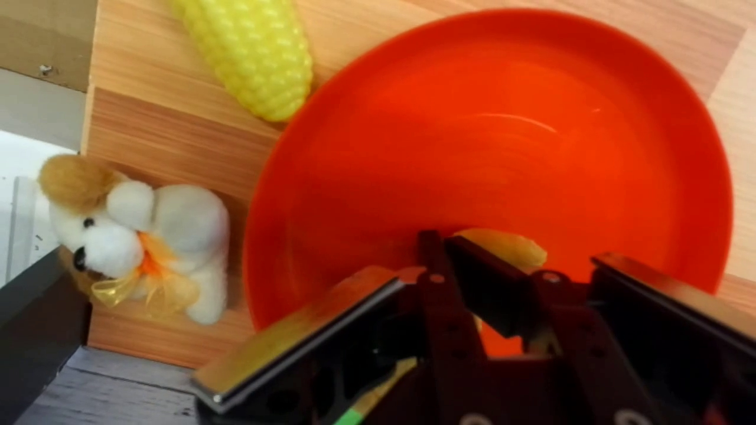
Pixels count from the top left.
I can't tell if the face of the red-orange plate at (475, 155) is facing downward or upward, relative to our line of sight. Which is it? downward
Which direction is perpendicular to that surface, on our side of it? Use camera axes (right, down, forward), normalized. x=0.07, y=0.32, z=-0.95
